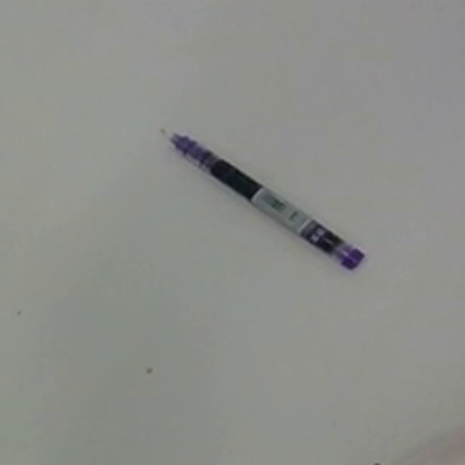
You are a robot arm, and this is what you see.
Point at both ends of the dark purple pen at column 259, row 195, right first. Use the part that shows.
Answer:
column 360, row 263 and column 165, row 132
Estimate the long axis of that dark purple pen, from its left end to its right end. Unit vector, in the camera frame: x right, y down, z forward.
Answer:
(0.74, 0.59, -0.33)
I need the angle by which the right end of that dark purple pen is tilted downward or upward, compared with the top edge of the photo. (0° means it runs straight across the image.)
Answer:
down by 34 degrees
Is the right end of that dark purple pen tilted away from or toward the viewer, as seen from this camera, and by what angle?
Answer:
toward by 20 degrees
